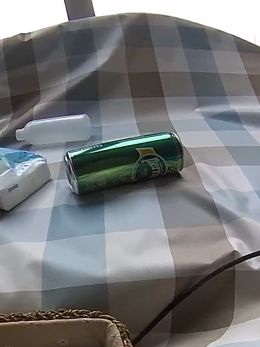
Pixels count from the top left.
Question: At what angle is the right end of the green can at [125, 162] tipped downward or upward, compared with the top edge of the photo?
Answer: Upward by 13 deg.

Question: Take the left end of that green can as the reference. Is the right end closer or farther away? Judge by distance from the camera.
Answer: Farther away.

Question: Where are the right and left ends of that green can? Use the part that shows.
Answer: [182, 149] and [67, 177]

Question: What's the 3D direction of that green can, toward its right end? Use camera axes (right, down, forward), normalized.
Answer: x=0.95, y=-0.25, z=0.22

